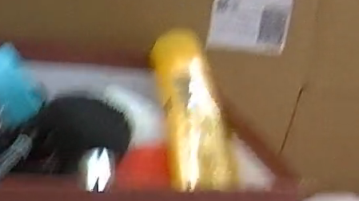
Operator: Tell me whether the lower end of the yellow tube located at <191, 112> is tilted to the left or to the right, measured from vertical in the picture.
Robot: to the right
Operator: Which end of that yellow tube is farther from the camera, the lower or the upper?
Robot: the upper end
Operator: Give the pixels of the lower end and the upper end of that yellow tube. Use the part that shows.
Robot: <206, 196> and <171, 30>
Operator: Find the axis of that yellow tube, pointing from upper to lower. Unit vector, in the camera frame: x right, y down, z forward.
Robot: [0.16, 0.74, -0.66]
